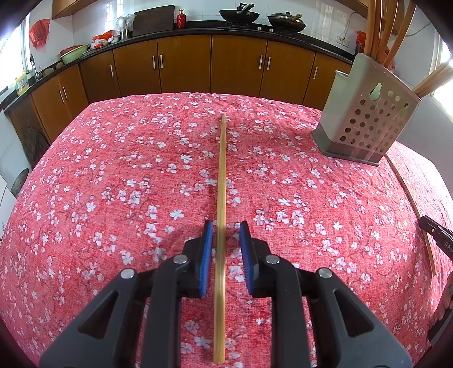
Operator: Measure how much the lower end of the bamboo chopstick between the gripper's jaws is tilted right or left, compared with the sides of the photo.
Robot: 1 degree left.
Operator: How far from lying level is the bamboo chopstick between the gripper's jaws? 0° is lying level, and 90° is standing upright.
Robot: 0 degrees.
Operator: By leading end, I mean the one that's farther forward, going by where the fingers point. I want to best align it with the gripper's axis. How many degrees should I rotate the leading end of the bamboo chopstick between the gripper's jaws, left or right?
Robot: 0 degrees.
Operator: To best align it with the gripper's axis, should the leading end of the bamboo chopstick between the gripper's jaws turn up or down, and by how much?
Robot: Turn it 36 degrees down.
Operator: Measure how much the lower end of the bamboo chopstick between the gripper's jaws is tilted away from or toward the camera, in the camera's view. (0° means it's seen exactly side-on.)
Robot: 36 degrees toward.
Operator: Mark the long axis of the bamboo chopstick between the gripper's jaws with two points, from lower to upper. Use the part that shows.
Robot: (219, 363) and (223, 114)
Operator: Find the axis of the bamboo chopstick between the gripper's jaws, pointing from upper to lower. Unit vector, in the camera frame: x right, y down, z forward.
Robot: x=0.00, y=0.78, z=-0.63
